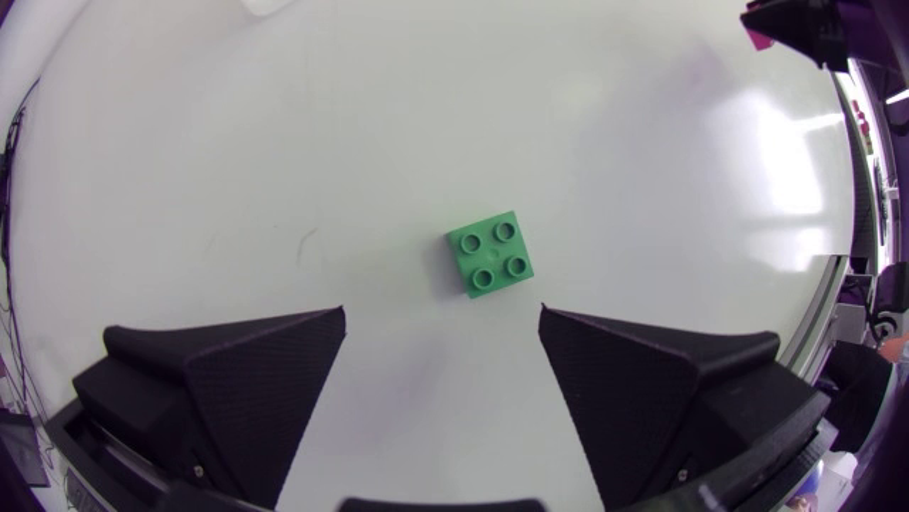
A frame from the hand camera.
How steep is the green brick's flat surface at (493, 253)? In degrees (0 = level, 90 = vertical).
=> 2 degrees
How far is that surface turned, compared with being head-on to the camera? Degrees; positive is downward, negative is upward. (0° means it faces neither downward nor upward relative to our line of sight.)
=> 1
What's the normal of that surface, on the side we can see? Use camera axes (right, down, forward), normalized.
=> (0.06, 0.02, -1.00)
